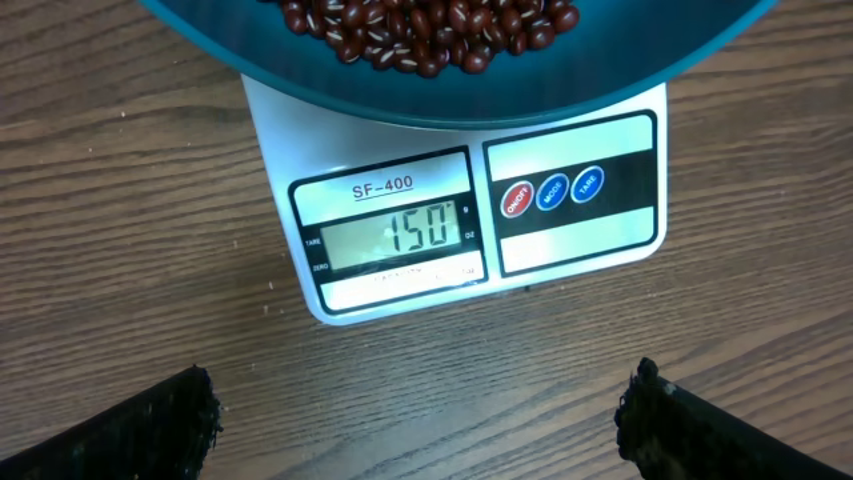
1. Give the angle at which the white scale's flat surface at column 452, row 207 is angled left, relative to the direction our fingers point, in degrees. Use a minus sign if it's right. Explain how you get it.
Normal (right, down, forward): [0.09, 0.30, -0.95]
Fingers: [0.01, -0.44, 0.90]
Result: -6
